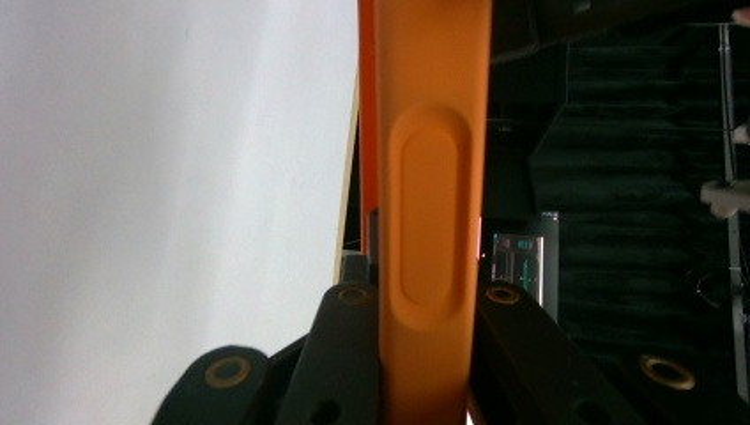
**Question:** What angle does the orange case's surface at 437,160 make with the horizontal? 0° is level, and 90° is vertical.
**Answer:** 78 deg

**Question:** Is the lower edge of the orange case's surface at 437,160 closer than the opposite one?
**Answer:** nope

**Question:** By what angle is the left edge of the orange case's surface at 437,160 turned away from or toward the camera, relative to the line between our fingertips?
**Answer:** away from the camera by 1 deg

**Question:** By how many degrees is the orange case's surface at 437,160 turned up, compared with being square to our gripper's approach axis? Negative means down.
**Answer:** -1

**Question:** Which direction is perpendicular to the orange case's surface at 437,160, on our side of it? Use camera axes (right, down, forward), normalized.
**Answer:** [-0.01, 0.33, -0.94]

